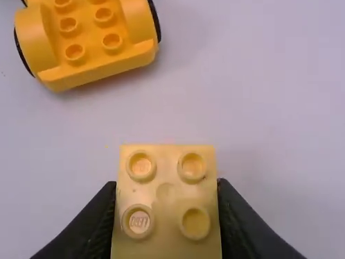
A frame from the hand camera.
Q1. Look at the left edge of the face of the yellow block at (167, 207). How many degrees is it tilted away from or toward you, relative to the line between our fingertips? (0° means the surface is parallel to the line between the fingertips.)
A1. 0 degrees

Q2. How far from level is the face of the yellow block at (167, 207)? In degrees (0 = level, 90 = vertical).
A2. 4 degrees

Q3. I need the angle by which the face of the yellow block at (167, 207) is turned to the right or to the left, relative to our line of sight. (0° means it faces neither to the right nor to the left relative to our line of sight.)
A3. 0 degrees

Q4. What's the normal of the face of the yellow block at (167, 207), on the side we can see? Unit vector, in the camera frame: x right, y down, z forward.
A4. x=0.01, y=-0.31, z=-0.95

